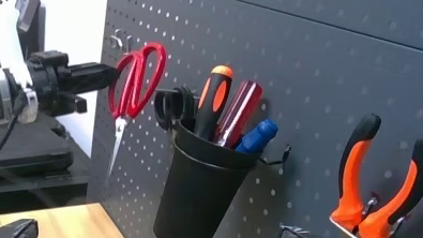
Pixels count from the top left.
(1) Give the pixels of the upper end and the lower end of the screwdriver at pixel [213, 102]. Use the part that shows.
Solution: [224, 65] and [201, 137]
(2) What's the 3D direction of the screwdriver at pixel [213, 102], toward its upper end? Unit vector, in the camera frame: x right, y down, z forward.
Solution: [0.29, -0.95, 0.09]
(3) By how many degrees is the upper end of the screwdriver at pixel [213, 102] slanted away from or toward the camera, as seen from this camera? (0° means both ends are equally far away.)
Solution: 7 degrees away from the camera.
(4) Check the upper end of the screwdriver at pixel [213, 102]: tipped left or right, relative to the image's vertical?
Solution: Right.
